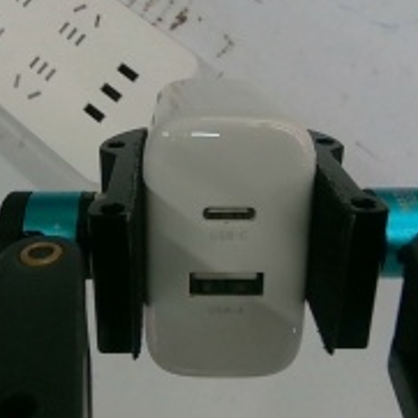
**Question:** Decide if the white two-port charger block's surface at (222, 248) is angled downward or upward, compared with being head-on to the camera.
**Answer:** downward

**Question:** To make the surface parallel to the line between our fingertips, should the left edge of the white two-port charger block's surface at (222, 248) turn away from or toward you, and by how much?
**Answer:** 0 deg

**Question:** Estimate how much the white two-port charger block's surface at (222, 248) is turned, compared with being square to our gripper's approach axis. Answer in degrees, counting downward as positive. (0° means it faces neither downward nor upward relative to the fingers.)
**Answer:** -4

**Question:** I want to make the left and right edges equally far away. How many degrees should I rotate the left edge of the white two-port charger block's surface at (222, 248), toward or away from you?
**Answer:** turn it away from me by 7 deg

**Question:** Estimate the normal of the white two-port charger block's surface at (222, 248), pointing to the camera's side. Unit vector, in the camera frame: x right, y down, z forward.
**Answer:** x=0.09, y=0.37, z=-0.92

